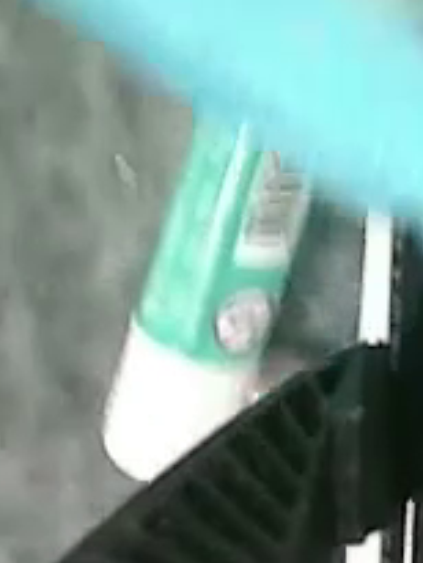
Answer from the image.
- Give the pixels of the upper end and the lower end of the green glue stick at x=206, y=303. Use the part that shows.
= x=269, y=136 and x=140, y=480
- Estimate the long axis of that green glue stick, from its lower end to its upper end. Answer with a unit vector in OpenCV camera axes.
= (0.30, -0.86, -0.41)
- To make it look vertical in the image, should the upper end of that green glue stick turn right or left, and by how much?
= turn it left by 21°
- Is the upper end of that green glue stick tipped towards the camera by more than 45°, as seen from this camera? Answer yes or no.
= no
